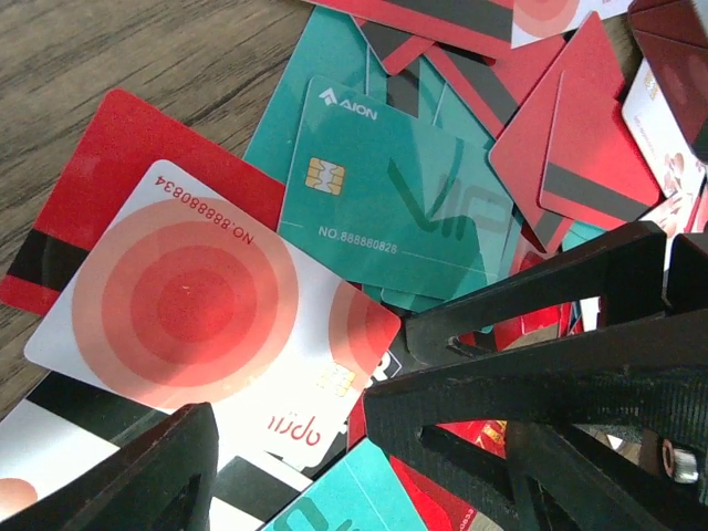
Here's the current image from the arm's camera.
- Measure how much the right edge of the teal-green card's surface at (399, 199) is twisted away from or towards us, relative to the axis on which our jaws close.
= away by 29 degrees
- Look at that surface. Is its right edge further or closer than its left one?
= further
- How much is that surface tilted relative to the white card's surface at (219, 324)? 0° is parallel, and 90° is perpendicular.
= 2 degrees
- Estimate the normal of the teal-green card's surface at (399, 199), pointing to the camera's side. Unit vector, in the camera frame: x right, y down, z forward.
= x=0.47, y=0.10, z=-0.88
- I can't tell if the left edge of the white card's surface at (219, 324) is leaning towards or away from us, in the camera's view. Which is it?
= towards
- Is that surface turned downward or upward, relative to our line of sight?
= down
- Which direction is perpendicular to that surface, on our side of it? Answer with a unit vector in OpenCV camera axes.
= x=0.45, y=0.12, z=-0.88
